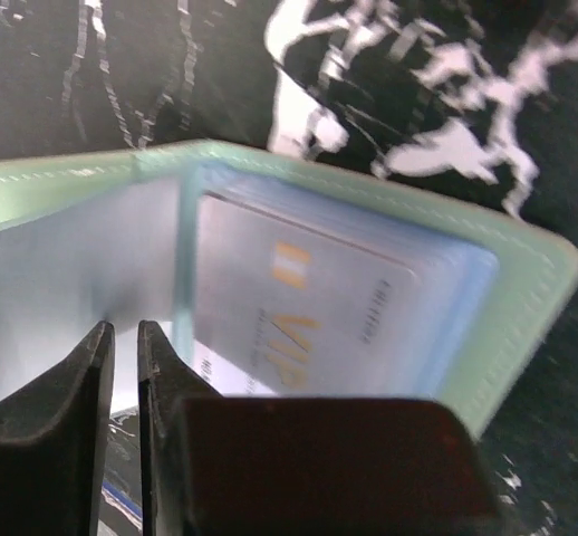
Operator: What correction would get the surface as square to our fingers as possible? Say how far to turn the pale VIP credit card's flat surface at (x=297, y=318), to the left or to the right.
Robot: Turn it to the right by 42°
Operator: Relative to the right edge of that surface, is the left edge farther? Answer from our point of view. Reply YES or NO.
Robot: YES
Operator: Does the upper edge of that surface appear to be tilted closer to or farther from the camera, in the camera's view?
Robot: Closer to the camera
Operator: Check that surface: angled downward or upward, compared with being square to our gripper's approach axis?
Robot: Upward
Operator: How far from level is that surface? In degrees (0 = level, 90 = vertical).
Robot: 4°
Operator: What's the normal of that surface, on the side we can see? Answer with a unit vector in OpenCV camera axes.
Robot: x=-0.45, y=0.44, z=-0.78
